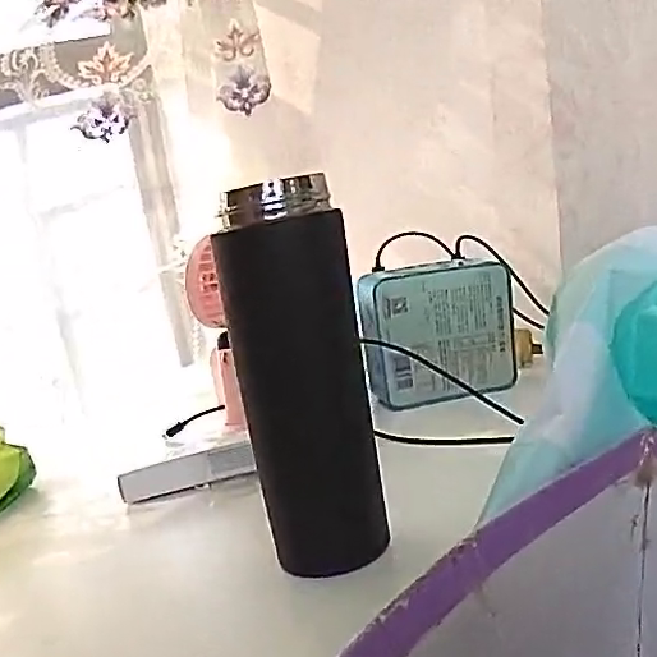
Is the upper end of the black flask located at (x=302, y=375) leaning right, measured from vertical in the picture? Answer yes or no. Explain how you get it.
Ends: upper (x=267, y=181); lower (x=342, y=574)
Result: No.

